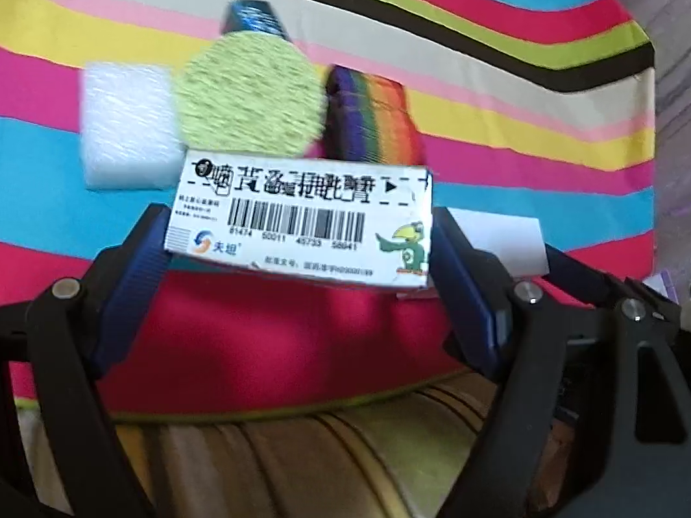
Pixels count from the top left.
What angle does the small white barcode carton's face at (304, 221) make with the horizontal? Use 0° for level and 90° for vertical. 35 degrees
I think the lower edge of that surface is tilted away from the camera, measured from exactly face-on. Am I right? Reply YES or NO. NO
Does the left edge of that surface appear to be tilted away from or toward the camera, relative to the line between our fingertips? away
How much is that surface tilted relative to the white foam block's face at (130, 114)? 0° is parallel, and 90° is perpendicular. 36 degrees
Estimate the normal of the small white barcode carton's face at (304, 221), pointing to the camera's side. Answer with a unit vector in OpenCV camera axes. (-0.06, -0.18, -0.98)
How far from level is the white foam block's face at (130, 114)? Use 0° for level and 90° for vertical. 5 degrees
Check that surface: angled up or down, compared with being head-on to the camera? up
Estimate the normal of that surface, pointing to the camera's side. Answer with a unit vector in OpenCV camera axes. (0.54, -0.22, -0.81)
